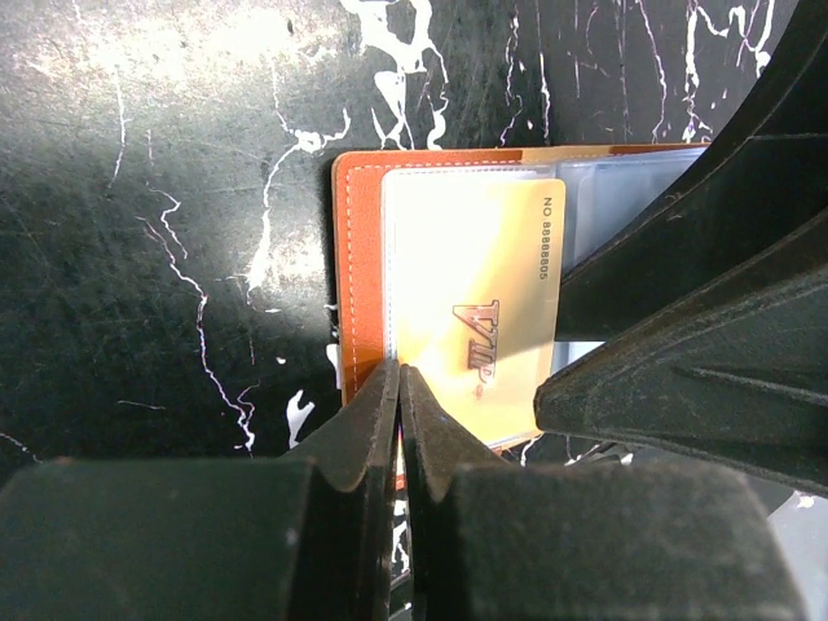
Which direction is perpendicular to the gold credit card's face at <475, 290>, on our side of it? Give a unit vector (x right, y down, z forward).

x=0.35, y=0.30, z=-0.89

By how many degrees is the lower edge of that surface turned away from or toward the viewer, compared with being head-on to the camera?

17 degrees away from the viewer

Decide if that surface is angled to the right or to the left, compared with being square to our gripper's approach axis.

to the right

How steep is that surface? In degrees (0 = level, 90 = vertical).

11 degrees

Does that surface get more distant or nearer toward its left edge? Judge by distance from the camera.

nearer

